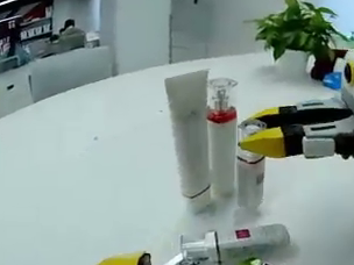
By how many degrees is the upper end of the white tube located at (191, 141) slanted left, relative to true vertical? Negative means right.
1
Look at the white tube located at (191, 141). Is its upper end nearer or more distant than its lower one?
nearer
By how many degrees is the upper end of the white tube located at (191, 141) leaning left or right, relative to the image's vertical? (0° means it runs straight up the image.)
5 deg left
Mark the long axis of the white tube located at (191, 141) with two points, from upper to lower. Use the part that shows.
(187, 71) and (199, 210)
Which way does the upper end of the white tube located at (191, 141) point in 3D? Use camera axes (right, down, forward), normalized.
(-0.11, -0.91, -0.41)
